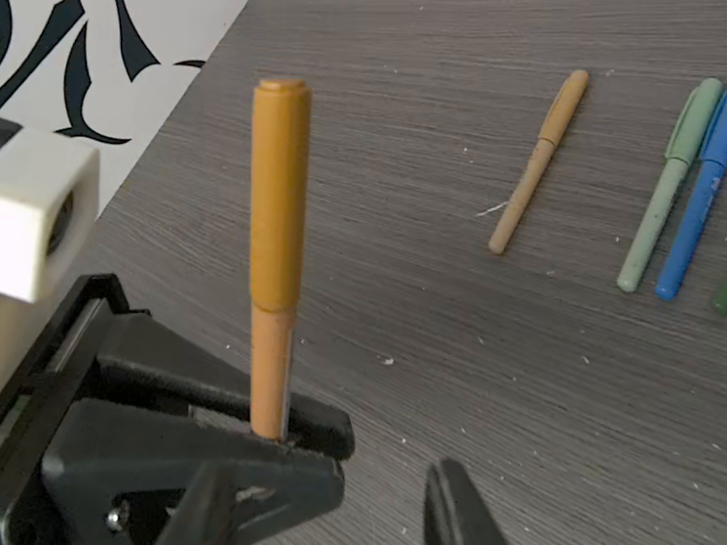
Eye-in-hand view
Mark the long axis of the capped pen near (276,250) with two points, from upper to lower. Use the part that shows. (284,78) and (266,439)
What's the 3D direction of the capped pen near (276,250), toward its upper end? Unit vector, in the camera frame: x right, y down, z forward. [0.11, -0.74, -0.66]
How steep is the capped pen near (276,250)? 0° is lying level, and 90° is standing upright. 52 degrees.
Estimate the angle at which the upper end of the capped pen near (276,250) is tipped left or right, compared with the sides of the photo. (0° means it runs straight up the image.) 3 degrees right.
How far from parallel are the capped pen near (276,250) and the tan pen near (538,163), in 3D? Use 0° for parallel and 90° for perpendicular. 54 degrees.
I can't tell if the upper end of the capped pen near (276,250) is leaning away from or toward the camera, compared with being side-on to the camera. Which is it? Toward the camera.
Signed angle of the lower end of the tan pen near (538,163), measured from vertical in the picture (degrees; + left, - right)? 26
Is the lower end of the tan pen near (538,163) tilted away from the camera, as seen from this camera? No.
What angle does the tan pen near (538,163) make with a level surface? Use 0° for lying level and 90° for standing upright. 2 degrees.
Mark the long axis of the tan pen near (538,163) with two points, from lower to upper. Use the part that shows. (494,255) and (582,69)
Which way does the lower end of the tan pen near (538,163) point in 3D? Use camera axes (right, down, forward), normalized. [-0.51, 0.85, -0.15]
